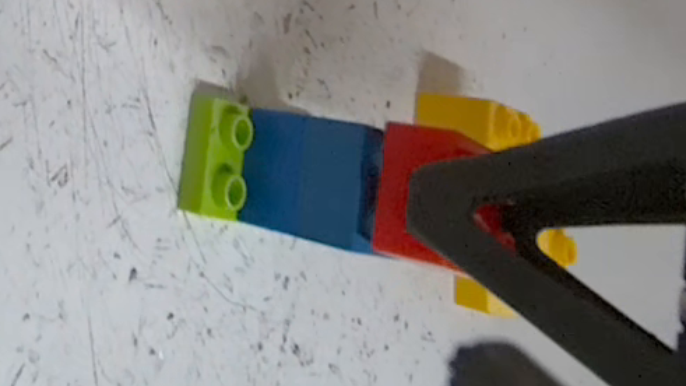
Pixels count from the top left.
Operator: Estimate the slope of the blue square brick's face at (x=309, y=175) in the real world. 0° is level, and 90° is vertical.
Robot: 86 degrees
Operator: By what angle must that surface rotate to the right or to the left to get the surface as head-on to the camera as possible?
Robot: turn it to the right by 29 degrees
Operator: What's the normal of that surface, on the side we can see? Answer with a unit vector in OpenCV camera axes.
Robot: [-0.46, -0.01, -0.89]
